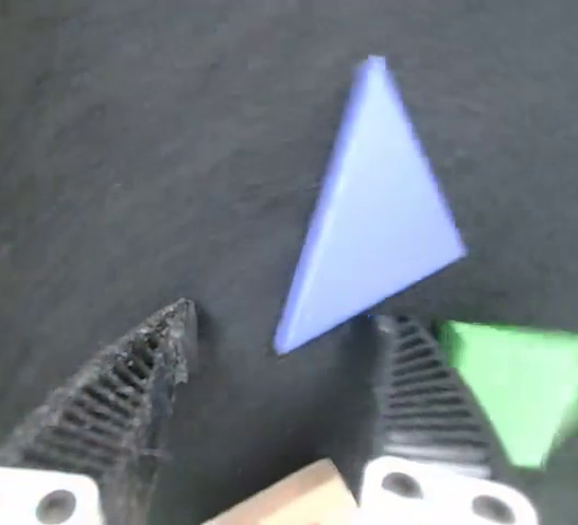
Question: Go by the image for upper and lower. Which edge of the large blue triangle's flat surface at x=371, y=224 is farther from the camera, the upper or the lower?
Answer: lower

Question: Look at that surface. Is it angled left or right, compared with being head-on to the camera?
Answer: right

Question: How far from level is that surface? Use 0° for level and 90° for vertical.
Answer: 2 deg

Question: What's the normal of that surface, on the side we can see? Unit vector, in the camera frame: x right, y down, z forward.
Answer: x=0.28, y=0.21, z=-0.94

